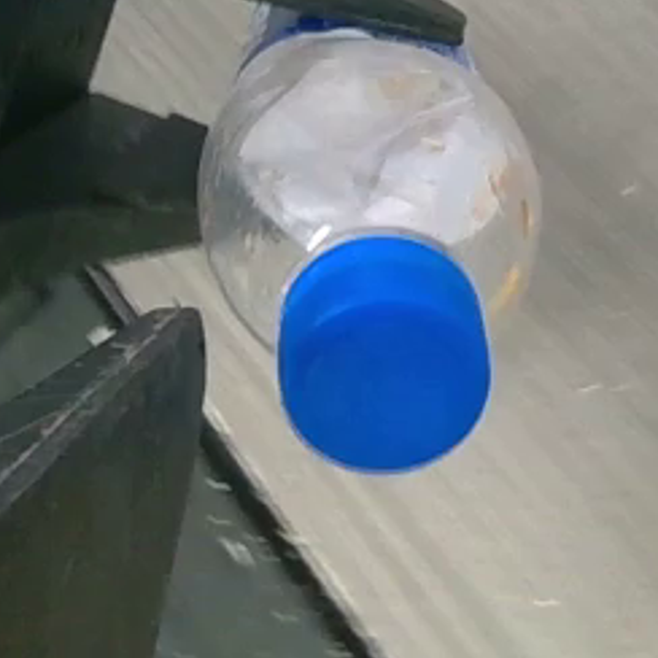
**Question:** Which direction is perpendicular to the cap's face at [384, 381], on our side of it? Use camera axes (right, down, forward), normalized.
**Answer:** [-0.12, 0.35, -0.93]

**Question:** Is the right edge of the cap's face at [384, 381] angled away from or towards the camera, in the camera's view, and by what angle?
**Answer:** Towards the camera by 5 degrees

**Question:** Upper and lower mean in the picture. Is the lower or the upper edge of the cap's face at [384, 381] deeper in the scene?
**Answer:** The lower edge

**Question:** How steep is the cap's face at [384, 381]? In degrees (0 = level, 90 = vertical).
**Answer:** 35 degrees

